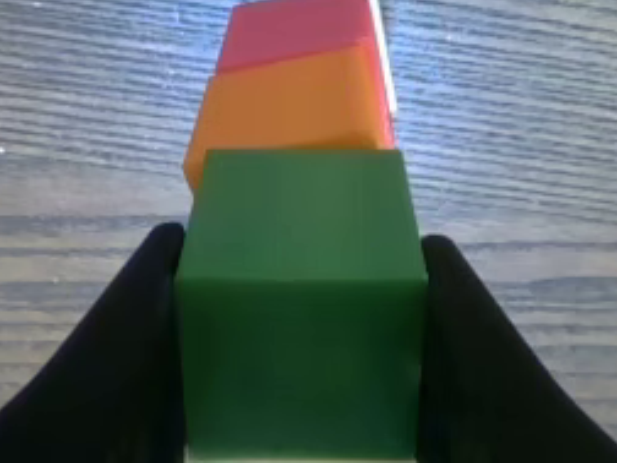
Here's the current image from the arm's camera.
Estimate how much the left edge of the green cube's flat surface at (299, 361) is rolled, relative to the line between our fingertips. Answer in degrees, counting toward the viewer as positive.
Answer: 0
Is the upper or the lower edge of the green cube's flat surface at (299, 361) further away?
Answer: the lower edge
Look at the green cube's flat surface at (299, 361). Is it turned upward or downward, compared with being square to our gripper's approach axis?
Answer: upward
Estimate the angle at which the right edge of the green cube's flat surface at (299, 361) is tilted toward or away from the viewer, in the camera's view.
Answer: 0 deg
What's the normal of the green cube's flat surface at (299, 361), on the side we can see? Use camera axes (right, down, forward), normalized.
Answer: x=0.01, y=0.43, z=-0.90
